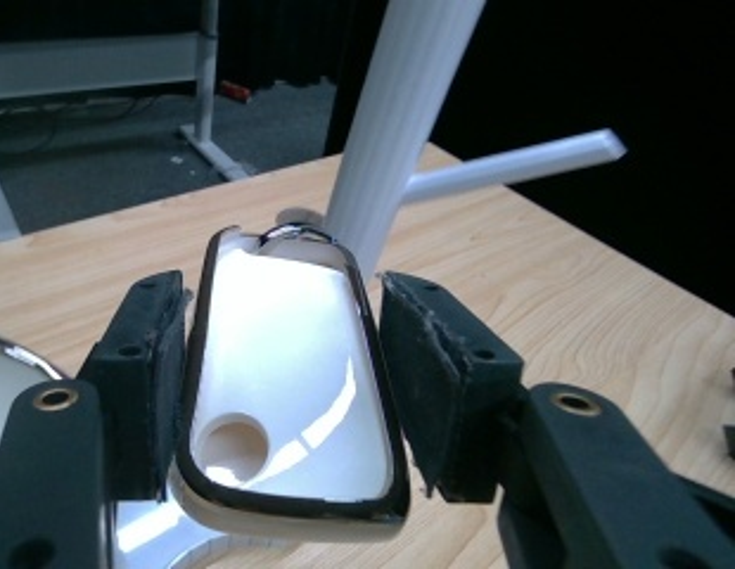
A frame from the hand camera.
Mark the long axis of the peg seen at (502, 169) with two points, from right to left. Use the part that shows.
(623, 142) and (401, 190)
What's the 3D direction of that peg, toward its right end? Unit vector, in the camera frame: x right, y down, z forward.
[0.94, -0.12, -0.31]
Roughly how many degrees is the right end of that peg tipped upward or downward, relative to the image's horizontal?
12° up
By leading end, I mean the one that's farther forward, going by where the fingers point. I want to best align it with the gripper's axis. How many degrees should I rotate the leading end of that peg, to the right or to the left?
turn it 60° right
